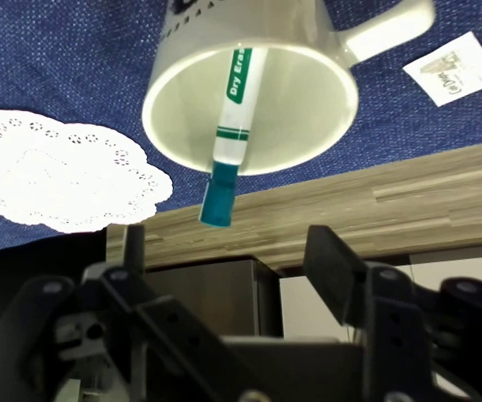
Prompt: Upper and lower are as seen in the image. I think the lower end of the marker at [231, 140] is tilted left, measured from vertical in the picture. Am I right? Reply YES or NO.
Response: YES

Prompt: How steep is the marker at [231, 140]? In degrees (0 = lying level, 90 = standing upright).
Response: 46 degrees.

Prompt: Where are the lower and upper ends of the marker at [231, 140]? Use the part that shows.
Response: [213, 226] and [251, 46]

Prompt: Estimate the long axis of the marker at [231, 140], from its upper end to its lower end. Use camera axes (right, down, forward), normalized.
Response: (-0.21, 0.95, 0.24)

